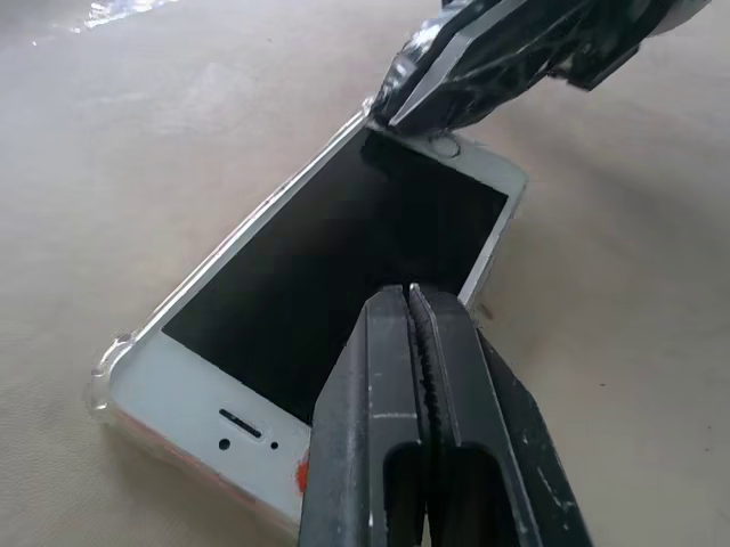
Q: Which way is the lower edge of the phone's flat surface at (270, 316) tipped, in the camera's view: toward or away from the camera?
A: toward
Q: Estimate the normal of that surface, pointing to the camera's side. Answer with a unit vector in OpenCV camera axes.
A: [0.17, -0.57, -0.80]
